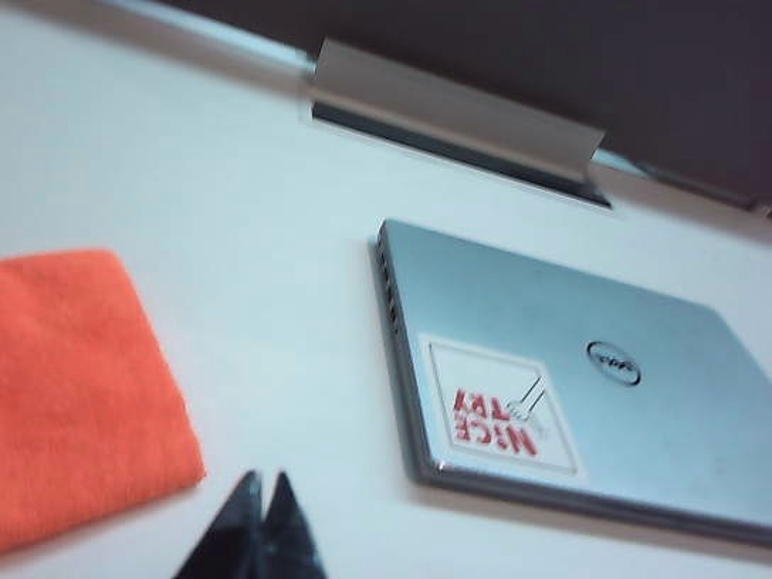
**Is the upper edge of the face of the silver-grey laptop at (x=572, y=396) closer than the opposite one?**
No

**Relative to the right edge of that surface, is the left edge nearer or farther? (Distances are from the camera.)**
Nearer

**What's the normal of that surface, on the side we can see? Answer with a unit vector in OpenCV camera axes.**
(0.38, -0.73, -0.56)

